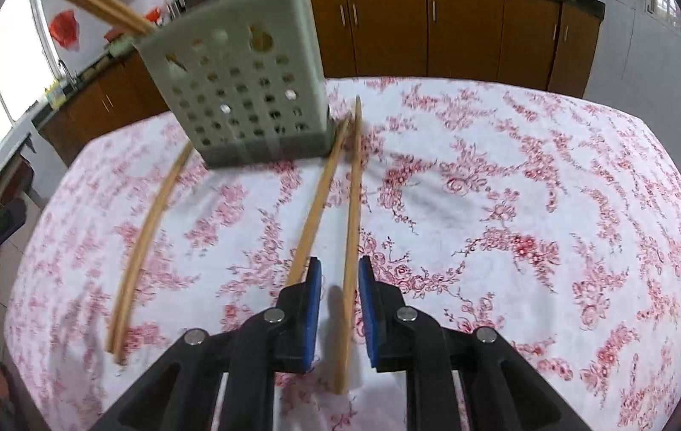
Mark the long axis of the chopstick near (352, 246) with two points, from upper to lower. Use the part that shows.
(359, 95) and (341, 394)
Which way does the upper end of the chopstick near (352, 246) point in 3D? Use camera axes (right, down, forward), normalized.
(0.08, -0.82, 0.57)
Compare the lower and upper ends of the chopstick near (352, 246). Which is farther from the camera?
upper
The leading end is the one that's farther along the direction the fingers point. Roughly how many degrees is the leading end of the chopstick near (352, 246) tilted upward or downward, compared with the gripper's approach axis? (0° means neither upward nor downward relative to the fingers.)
up by 37°
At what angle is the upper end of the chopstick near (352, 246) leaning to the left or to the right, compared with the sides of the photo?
right by 4°
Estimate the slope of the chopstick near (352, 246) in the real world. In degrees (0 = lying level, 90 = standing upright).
1°
